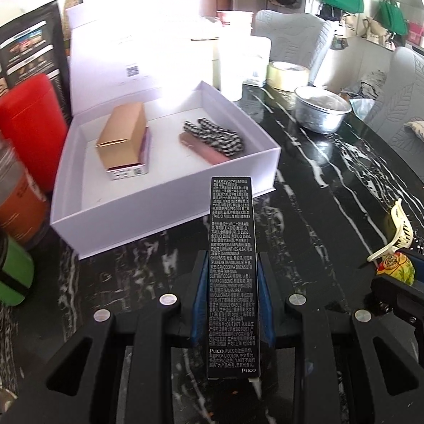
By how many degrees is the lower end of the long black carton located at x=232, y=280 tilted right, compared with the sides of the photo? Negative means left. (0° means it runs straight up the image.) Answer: 1
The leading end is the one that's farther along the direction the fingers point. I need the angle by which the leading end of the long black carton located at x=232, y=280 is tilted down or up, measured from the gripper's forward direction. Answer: 44° up
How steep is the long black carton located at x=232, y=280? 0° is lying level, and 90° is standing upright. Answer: 9°
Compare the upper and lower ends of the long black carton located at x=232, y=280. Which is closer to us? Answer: lower
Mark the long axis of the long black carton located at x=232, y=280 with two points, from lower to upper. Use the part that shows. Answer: x=235, y=381 and x=230, y=176
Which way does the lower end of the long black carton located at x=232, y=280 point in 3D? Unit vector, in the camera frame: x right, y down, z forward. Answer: (-0.02, 0.88, -0.47)
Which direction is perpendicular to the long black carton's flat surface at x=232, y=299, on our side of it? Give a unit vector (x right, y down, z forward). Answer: (0.00, -0.48, -0.88)
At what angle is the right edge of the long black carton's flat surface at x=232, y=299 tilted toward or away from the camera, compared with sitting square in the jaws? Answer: 3° away
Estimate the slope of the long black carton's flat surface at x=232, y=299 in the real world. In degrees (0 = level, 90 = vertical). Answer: 9°
